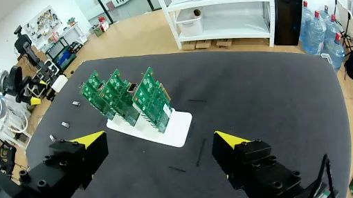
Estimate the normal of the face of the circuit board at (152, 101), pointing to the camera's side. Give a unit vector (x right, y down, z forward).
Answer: x=0.89, y=0.15, z=-0.44
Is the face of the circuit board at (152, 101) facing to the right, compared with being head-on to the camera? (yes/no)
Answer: yes
